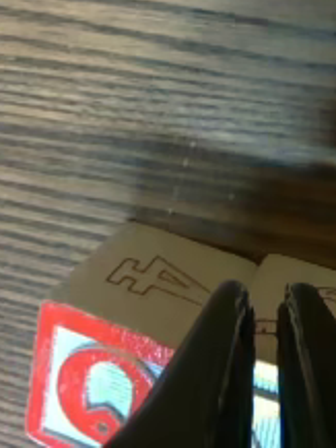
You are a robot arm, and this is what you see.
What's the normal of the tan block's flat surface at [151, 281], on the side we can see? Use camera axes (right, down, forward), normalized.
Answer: x=0.09, y=-0.83, z=-0.55
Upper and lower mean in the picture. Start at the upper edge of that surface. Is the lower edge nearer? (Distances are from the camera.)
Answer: Yep.
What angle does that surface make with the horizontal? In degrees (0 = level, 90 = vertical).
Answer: 86 deg.
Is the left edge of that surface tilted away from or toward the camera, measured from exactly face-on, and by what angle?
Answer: 7 deg toward.
